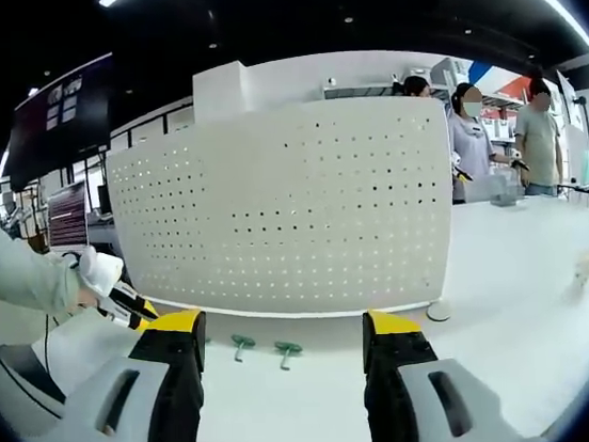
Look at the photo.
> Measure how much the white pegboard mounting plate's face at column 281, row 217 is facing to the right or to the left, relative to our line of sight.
12 deg left
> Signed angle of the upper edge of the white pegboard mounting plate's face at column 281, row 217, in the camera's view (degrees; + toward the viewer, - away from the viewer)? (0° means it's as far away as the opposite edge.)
14
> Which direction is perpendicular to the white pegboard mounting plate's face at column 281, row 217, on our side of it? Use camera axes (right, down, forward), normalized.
x=-0.14, y=0.25, z=-0.96
